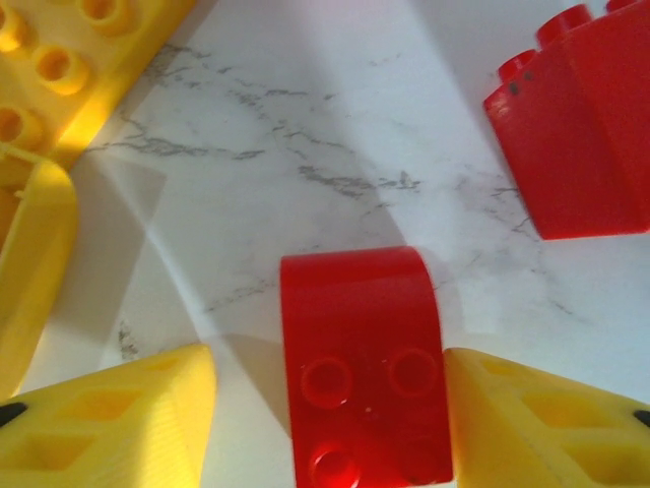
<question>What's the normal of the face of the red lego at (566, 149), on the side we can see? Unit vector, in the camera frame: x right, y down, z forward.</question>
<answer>[-0.92, 0.39, -0.08]</answer>
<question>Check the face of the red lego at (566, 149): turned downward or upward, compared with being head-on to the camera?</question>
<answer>down</answer>
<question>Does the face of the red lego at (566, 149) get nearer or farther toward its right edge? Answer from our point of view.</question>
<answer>nearer</answer>
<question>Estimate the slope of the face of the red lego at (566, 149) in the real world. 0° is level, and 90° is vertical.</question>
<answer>89°</answer>
